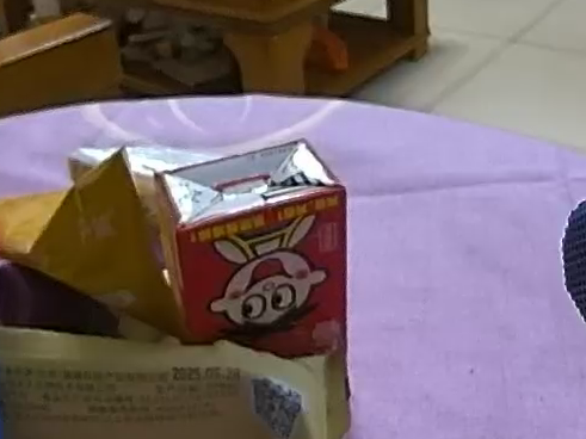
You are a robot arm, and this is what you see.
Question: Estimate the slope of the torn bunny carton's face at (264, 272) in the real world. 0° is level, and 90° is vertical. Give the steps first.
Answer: Normal (right, down, forward): (0.35, 0.43, -0.83)
Up: (-0.10, -0.82, -0.56)
Result: 85°.

